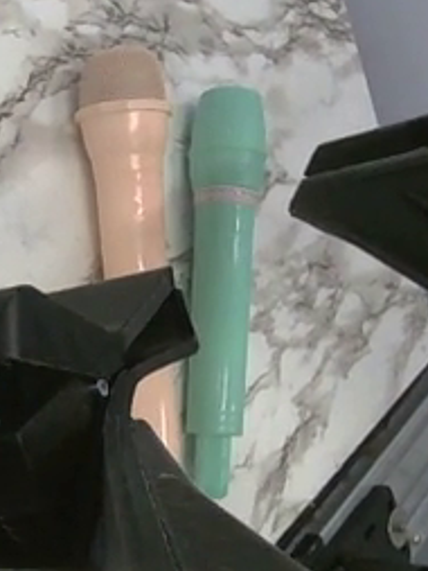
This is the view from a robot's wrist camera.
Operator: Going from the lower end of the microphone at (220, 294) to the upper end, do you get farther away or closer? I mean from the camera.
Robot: farther away
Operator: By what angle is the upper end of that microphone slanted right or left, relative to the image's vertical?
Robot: right by 3°
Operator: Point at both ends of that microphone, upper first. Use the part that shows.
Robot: (231, 86) and (209, 497)
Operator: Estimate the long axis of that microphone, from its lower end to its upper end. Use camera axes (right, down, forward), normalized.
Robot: (0.05, -0.99, 0.15)
